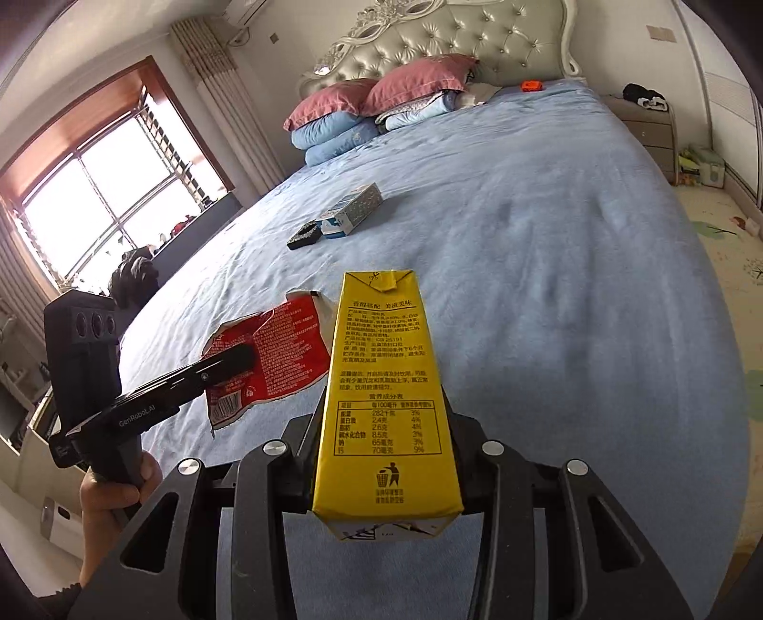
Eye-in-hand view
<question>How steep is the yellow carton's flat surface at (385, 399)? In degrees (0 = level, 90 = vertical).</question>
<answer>25°</answer>
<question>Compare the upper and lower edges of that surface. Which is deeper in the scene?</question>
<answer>Upper</answer>
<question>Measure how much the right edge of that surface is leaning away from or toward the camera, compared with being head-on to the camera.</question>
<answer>0°</answer>
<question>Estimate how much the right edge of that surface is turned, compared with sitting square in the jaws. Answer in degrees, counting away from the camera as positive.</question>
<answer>-1</answer>
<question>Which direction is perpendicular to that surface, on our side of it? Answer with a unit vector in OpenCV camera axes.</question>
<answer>(-0.01, -0.80, -0.60)</answer>
